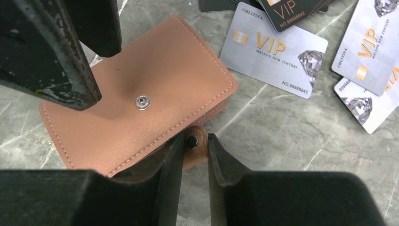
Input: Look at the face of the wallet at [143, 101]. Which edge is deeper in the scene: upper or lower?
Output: upper
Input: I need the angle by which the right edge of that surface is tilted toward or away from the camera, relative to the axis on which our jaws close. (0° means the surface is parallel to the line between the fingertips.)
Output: 1° toward
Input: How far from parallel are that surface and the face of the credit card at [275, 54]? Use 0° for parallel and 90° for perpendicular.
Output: 18°
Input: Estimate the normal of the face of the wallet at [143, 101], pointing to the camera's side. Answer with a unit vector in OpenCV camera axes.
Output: x=-0.04, y=-0.23, z=-0.97
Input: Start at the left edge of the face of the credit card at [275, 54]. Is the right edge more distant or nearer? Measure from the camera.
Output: more distant
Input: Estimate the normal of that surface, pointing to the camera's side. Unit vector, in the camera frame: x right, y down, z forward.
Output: x=0.12, y=0.05, z=-0.99
